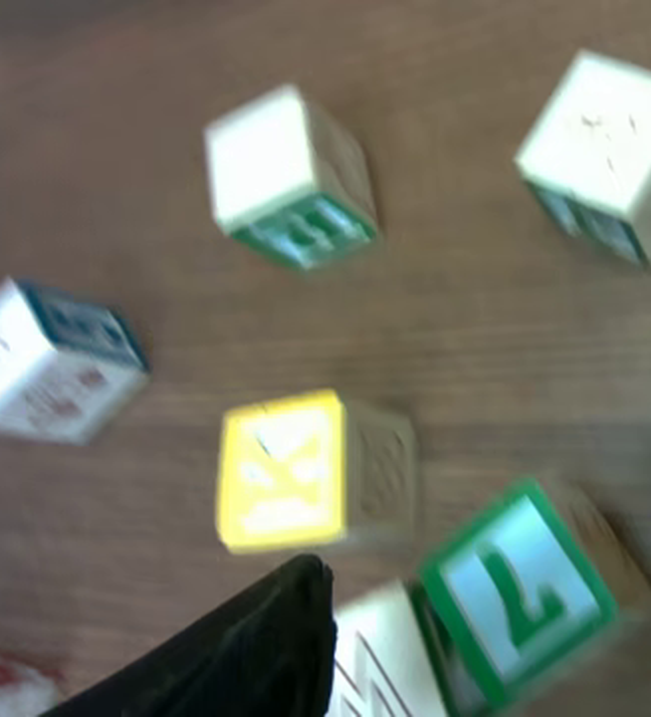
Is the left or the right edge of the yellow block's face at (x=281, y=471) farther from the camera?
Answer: left
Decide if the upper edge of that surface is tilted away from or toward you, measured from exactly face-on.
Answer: away
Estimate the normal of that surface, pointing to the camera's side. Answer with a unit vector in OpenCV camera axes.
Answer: (-0.58, -0.28, -0.77)
